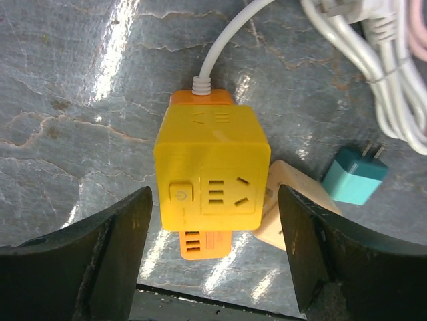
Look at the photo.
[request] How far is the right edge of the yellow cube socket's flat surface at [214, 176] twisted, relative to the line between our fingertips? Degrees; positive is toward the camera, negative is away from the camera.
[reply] -4
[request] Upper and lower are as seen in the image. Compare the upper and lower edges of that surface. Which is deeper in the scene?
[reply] lower
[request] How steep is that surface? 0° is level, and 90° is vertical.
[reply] 2 deg
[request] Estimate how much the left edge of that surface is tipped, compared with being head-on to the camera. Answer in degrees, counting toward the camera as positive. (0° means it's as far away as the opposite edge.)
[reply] 4
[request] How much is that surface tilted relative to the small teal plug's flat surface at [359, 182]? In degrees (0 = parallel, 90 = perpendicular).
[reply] 3 deg
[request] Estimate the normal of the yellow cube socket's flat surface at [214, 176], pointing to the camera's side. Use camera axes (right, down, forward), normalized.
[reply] [0.06, 0.47, -0.88]
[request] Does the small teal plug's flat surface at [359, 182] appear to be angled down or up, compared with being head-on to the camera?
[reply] down
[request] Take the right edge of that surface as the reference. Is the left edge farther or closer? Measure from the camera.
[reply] closer
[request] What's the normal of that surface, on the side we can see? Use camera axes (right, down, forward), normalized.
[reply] [0.08, 0.52, -0.85]
